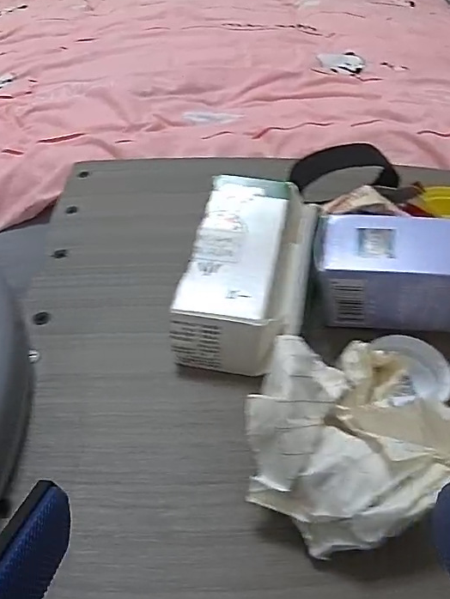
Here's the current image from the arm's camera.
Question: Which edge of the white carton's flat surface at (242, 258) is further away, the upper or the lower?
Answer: The upper edge

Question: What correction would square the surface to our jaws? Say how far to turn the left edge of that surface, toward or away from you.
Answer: Turn it 1 degree toward me

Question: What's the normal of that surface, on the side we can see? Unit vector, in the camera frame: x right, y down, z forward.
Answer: [-0.05, -0.56, -0.82]

